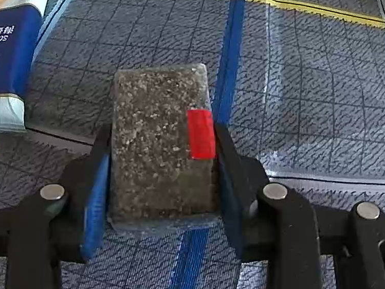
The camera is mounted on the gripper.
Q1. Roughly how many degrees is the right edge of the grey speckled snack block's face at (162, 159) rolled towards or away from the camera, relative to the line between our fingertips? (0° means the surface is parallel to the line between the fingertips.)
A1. 0 deg

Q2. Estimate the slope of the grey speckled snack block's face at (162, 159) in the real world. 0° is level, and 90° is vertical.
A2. 7 deg

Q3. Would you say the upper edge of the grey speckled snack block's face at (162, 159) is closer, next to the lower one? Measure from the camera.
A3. No

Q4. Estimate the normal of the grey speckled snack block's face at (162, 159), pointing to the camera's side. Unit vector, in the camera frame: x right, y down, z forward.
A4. [0.10, -0.28, -0.95]

